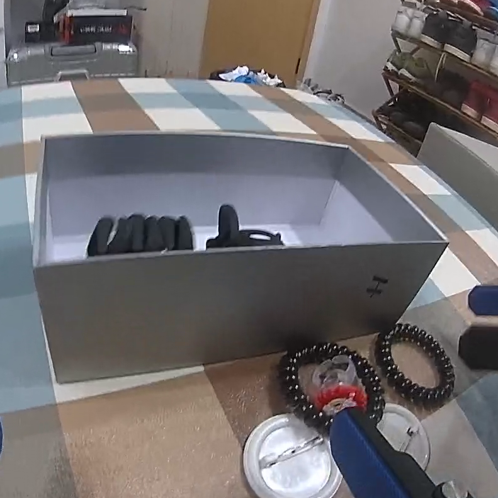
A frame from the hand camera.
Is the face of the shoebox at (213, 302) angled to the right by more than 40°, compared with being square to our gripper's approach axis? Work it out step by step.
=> Normal (right, down, forward): [0.39, 0.63, -0.67]
Fingers: [-0.22, -0.13, 0.97]
Result: no
